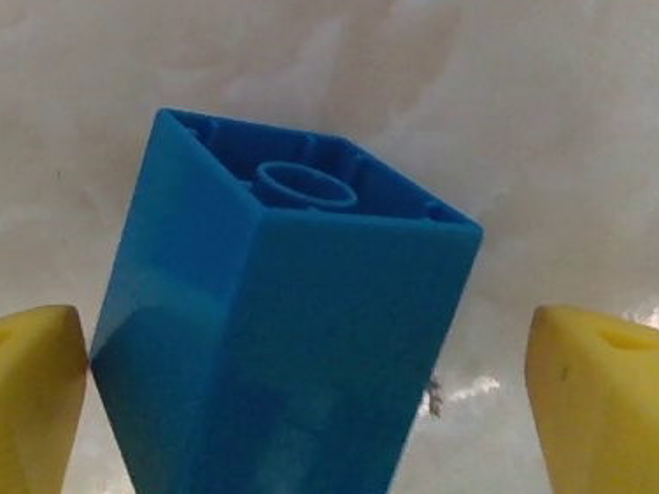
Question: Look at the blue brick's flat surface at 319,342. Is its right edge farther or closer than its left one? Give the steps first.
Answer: Normal (right, down, forward): [0.42, 0.40, -0.82]
Result: Farther.

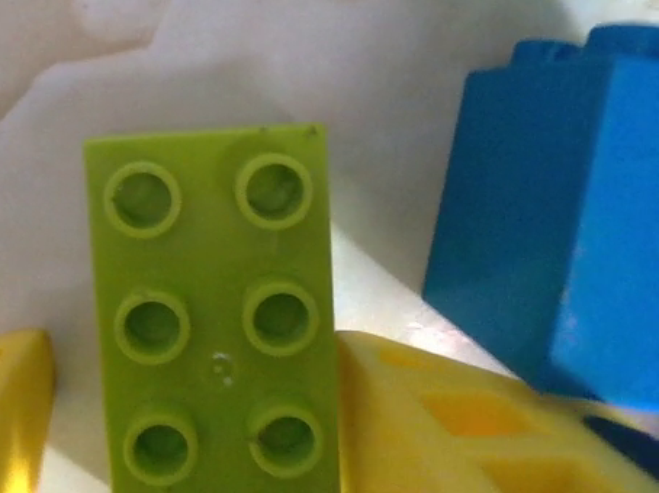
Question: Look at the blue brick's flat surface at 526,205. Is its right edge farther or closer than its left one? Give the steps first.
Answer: Normal (right, down, forward): [-0.93, -0.15, -0.33]
Result: Closer.

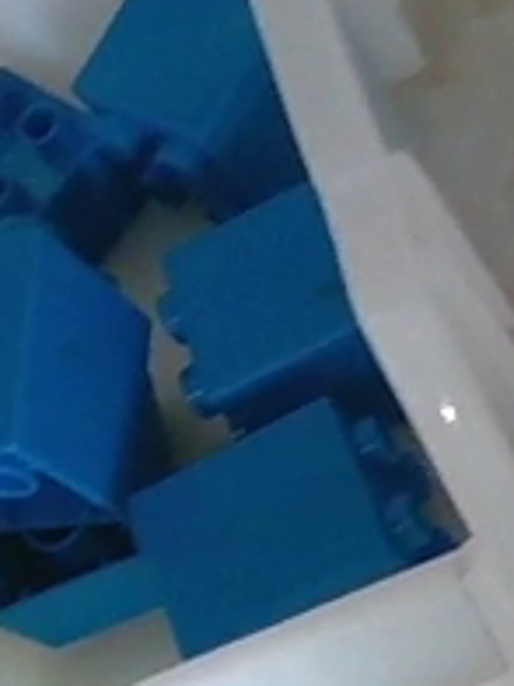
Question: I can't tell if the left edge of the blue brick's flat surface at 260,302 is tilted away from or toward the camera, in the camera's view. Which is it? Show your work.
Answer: Normal (right, down, forward): [-0.45, -0.44, -0.77]
Result: Away.

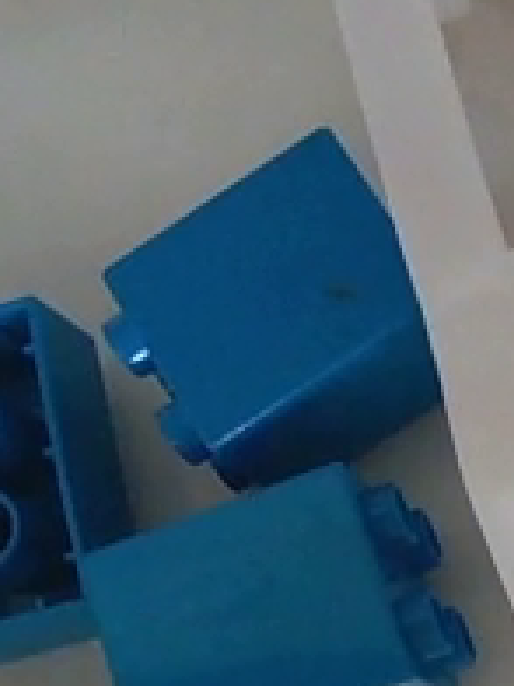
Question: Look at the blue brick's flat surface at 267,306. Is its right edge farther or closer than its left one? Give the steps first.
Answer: Normal (right, down, forward): [-0.35, -0.32, -0.88]
Result: Closer.

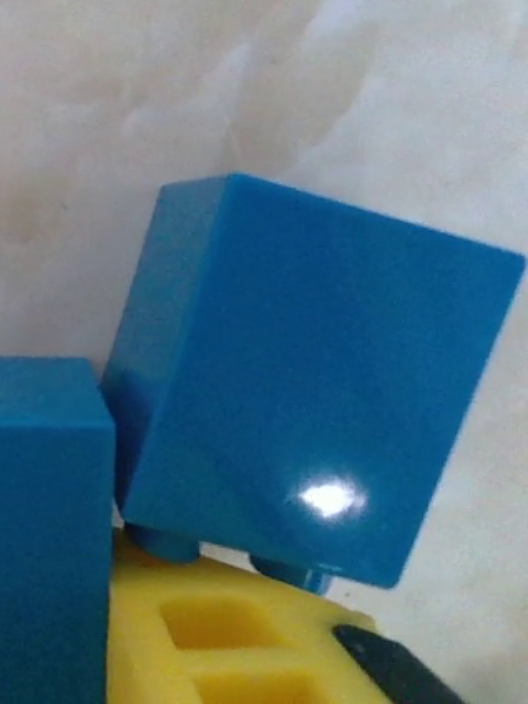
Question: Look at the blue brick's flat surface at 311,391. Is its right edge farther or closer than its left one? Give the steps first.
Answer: Normal (right, down, forward): [0.34, 0.18, -0.92]
Result: Farther.

